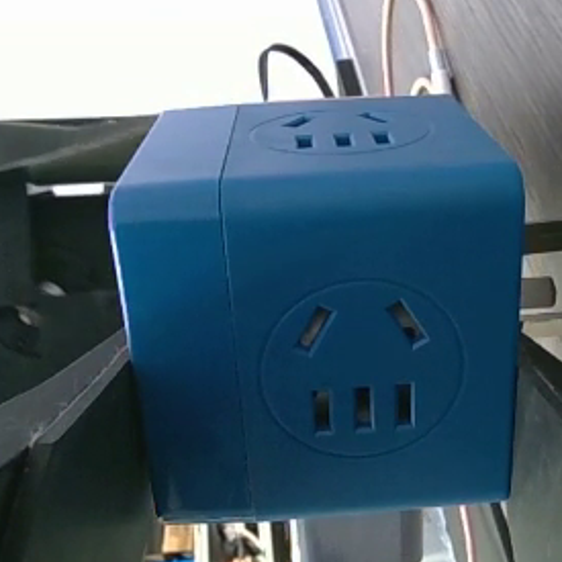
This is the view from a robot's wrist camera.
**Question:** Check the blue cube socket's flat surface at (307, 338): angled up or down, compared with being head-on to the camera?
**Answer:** Down

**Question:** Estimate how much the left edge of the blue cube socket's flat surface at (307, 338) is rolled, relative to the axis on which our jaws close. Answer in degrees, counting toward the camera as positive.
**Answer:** 4

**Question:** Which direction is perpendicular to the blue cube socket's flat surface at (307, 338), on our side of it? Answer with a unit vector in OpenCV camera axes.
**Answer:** (-0.01, 0.37, -0.93)

